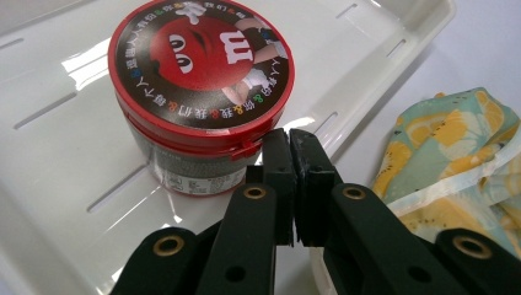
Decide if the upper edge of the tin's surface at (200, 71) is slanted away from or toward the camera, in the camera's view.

Away.

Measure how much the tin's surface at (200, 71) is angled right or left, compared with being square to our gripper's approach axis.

Right by 16°.

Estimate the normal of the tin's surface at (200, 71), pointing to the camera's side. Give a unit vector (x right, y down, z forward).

[0.21, -0.36, -0.91]

